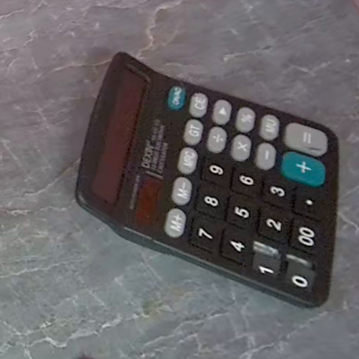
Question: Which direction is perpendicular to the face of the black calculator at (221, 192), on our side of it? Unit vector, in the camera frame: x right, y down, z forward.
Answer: [0.36, -0.40, -0.85]

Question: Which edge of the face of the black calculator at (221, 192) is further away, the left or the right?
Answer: Right

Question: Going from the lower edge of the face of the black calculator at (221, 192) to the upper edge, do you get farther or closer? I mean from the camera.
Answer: Farther

